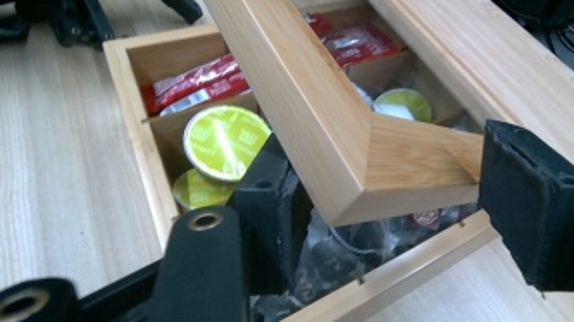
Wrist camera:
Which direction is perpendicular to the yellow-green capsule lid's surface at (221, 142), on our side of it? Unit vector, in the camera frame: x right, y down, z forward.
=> x=0.27, y=-0.47, z=-0.84
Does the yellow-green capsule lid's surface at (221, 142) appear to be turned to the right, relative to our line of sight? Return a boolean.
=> true
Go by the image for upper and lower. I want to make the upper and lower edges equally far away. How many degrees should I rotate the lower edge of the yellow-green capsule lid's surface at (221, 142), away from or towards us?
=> turn it 31° away from us
